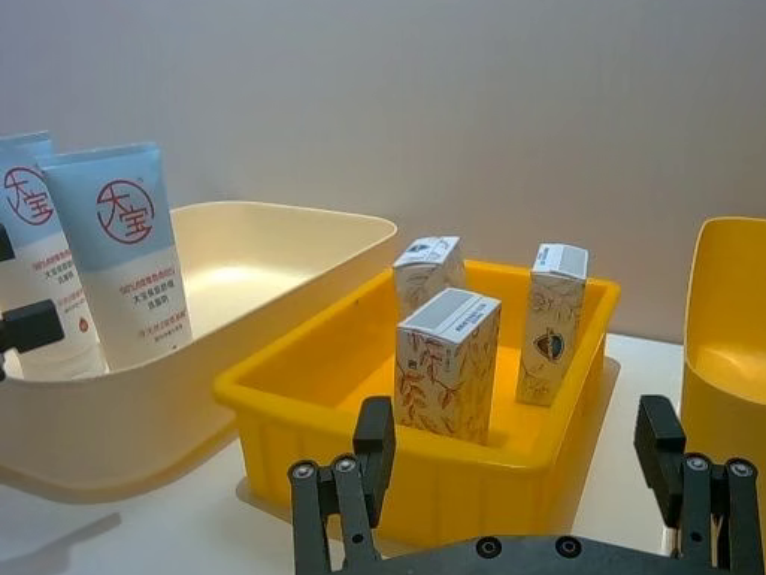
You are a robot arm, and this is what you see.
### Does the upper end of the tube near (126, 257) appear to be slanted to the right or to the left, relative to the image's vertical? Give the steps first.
Ends: upper (99, 147); lower (152, 361)
Result: Left.

